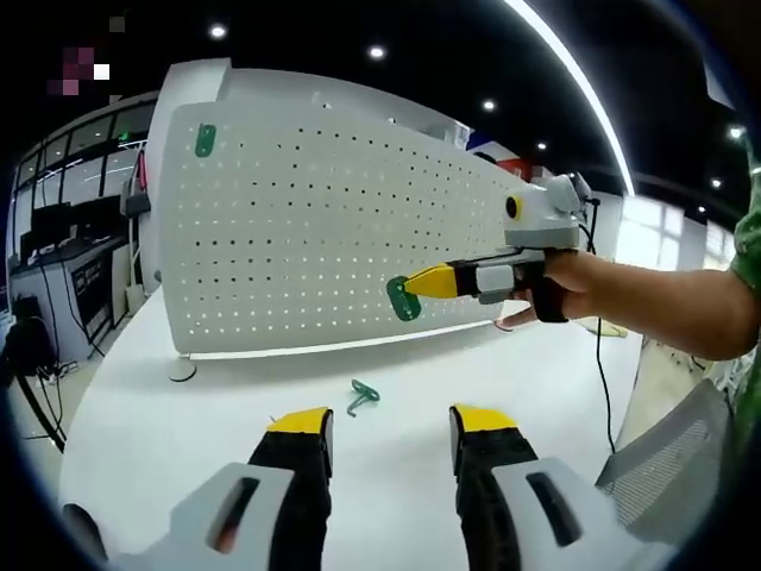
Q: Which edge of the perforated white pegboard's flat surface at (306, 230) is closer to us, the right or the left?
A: Left.
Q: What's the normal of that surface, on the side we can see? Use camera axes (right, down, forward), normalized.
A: [0.44, 0.32, -0.84]
